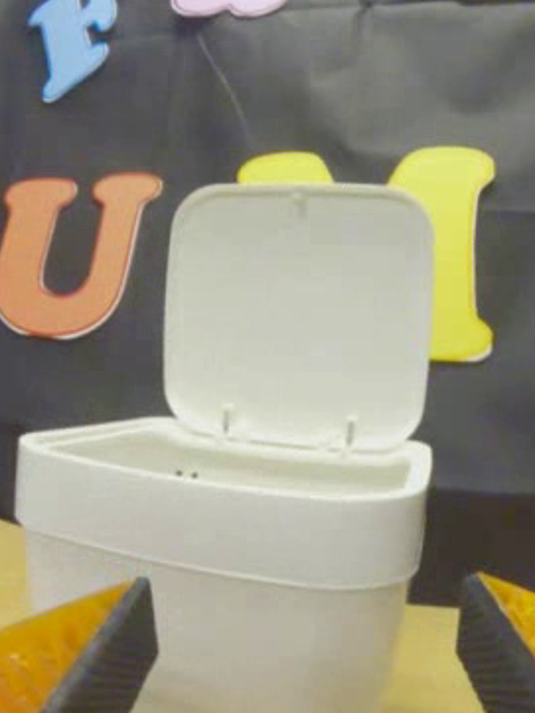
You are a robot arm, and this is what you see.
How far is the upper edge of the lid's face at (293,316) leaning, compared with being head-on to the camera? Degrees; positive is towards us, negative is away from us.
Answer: 4
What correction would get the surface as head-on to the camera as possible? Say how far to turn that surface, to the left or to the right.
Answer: Turn it 14 degrees right.
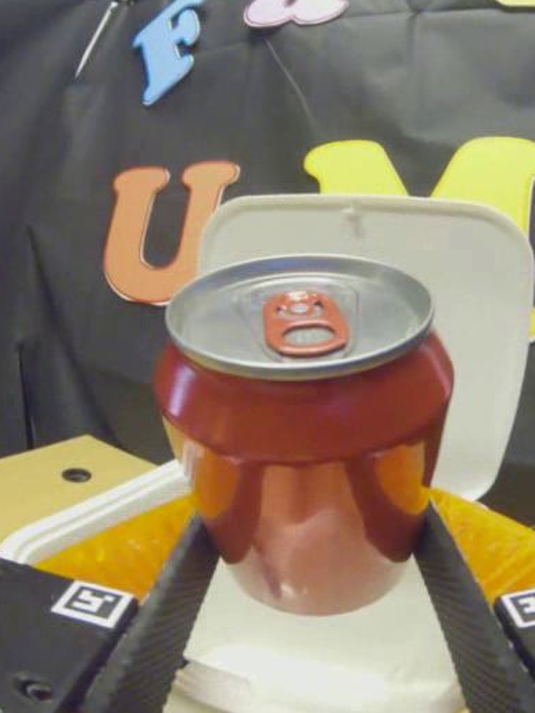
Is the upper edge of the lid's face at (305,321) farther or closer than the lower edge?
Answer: Farther.
